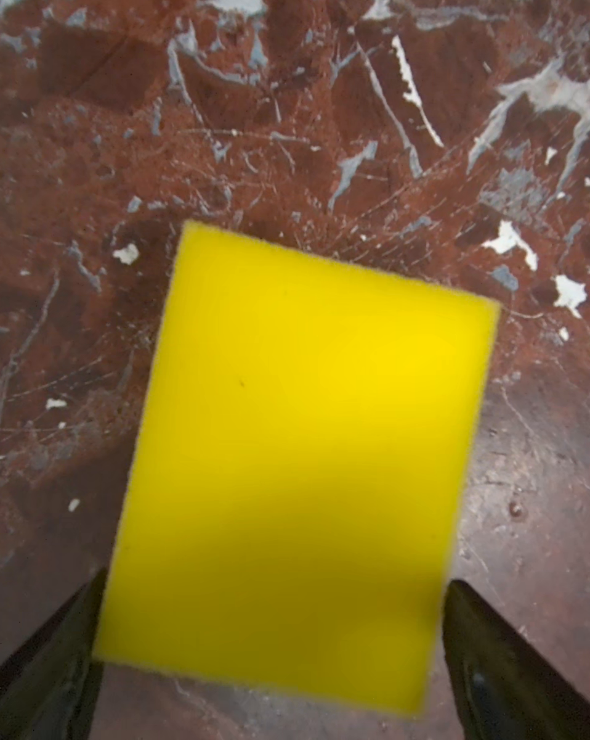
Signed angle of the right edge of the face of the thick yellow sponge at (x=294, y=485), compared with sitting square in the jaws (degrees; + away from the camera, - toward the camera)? 3
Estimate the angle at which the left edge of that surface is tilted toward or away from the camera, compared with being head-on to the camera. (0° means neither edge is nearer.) Toward by 6 degrees
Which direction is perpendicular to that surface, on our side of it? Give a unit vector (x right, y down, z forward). x=0.11, y=-0.03, z=-0.99
